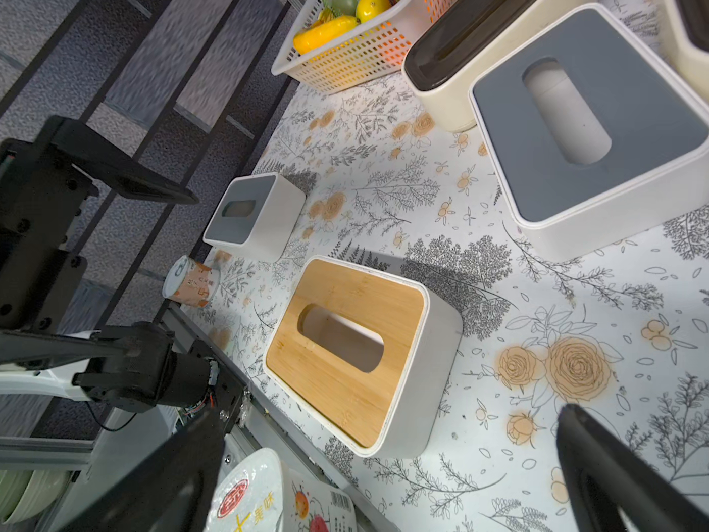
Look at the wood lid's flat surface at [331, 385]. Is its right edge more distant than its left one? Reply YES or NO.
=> NO
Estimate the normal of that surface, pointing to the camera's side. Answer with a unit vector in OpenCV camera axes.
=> x=-0.64, y=-0.38, z=-0.66
